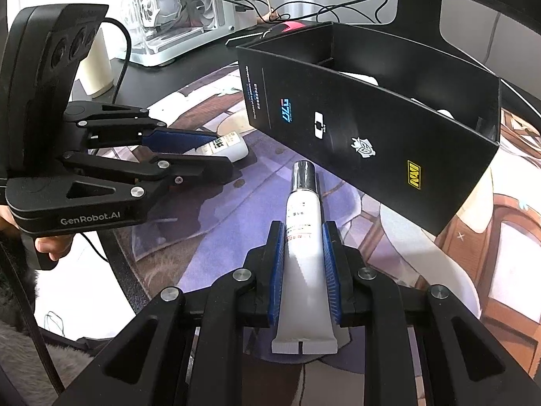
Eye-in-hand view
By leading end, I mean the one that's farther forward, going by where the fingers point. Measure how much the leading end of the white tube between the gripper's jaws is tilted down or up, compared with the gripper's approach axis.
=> up by 30°
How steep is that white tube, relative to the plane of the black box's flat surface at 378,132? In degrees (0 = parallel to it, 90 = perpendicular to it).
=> 49°
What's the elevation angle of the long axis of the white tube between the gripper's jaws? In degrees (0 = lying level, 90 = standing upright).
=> 2°
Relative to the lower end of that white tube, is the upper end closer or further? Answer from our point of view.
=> further
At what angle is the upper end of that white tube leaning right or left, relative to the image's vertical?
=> 0°
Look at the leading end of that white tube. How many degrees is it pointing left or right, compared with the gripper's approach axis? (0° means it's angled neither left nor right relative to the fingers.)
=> 0°
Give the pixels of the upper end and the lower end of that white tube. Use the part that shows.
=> 304,160 and 303,354
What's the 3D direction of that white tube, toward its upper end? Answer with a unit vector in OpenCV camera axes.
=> [0.10, -0.79, 0.61]
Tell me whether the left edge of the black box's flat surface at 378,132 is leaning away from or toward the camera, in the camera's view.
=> away
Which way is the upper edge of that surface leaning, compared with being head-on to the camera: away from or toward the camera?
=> toward
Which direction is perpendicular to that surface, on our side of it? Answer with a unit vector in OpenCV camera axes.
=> [-0.72, 0.61, -0.34]
